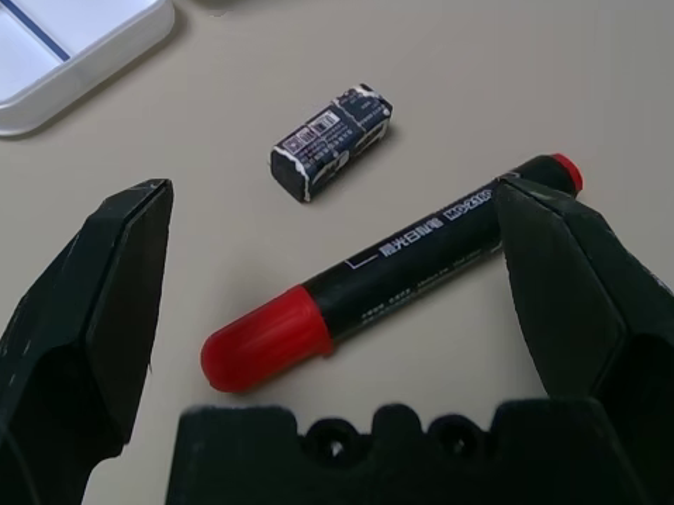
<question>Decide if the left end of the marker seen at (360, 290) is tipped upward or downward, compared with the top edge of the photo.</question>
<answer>downward</answer>
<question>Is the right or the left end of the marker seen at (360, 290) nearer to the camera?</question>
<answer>the left end</answer>
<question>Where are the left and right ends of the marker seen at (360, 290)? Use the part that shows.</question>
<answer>(207, 377) and (512, 202)</answer>
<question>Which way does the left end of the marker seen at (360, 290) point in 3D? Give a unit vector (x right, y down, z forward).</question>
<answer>x=-0.85, y=0.47, z=-0.22</answer>
